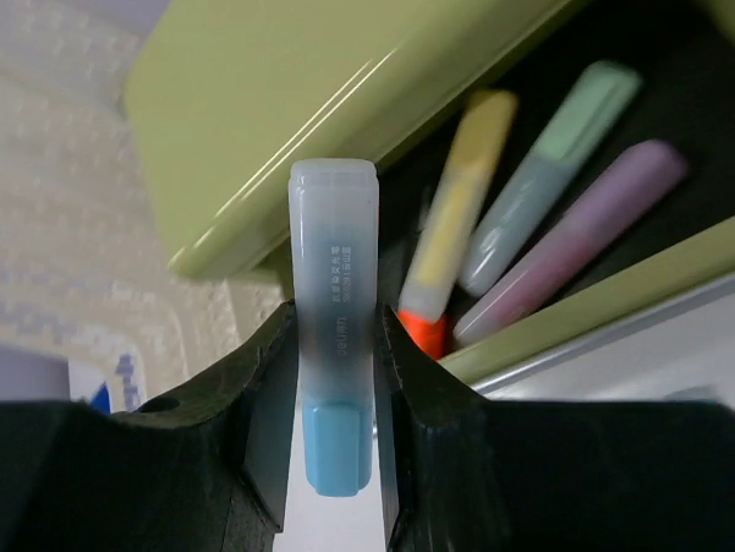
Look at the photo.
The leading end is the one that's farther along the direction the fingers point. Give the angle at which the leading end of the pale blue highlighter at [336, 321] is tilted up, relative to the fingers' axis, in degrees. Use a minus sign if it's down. 61
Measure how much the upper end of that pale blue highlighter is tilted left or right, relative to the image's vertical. 0 deg
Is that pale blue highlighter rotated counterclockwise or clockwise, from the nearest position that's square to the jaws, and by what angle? clockwise by 1 deg
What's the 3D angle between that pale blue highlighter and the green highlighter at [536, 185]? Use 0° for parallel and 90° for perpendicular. 28 deg
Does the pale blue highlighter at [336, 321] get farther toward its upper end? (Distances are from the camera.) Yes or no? no
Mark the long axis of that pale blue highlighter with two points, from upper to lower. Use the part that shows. [335, 159] and [337, 496]
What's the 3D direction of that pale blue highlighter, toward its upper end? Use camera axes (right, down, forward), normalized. (0.02, -0.92, -0.40)
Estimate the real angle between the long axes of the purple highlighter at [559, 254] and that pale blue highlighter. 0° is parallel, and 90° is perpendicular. 38 deg
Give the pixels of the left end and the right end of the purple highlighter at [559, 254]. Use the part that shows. [460, 344] and [674, 148]
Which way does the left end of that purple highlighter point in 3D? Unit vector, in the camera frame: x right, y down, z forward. (-0.63, 0.68, 0.37)
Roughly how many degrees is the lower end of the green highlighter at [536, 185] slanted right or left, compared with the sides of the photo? left by 36 deg
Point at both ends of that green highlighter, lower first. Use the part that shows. [462, 288] and [623, 65]
